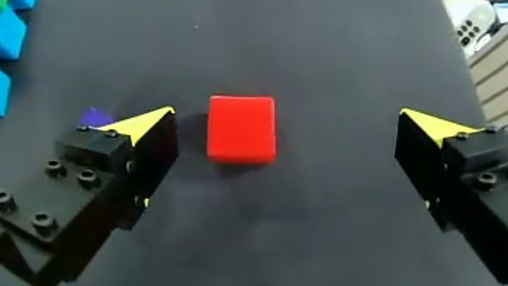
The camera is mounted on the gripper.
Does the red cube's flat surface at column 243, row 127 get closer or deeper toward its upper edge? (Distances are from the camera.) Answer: deeper
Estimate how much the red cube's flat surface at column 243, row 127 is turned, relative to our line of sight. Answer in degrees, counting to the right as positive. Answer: -2
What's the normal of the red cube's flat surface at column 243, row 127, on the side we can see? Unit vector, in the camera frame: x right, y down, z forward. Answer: x=0.00, y=-0.13, z=-0.99
